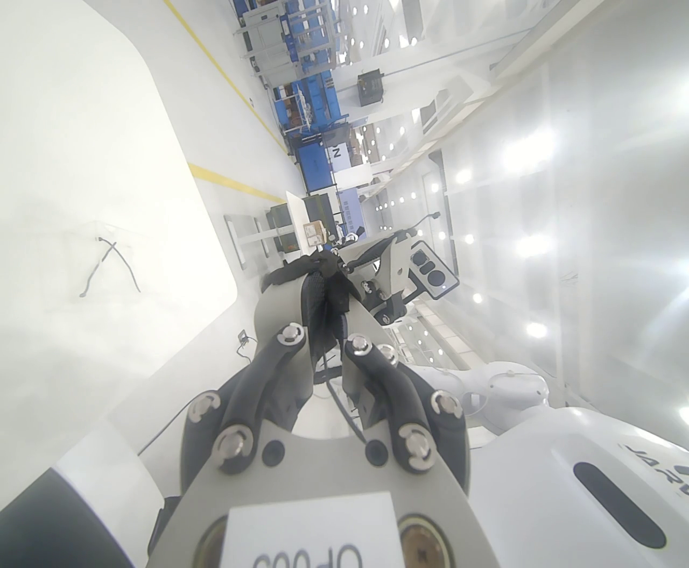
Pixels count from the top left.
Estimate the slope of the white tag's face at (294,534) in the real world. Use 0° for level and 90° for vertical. 78°
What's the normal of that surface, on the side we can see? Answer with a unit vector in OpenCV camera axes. (-0.02, -0.79, -0.62)
